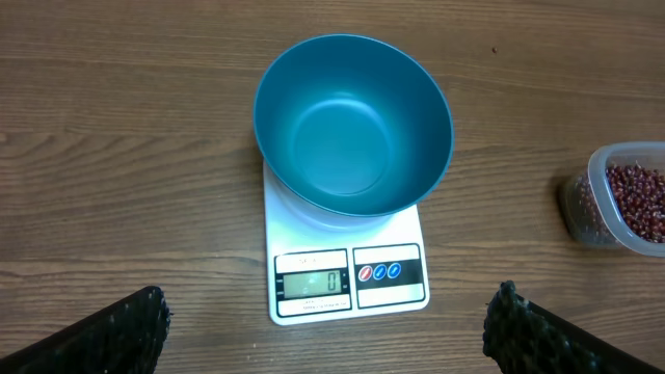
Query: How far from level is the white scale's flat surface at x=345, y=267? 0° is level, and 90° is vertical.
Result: 7 deg
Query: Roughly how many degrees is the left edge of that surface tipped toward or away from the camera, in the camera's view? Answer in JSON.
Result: {"direction": "toward", "degrees": 13}
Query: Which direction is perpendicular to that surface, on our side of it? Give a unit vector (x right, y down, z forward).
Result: (0.18, -0.23, -0.96)
